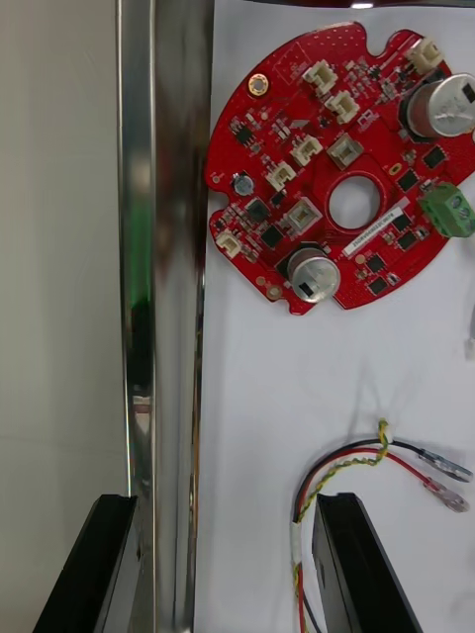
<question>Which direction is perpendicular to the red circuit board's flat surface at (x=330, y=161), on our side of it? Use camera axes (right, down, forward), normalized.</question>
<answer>(0.03, 0.40, -0.92)</answer>
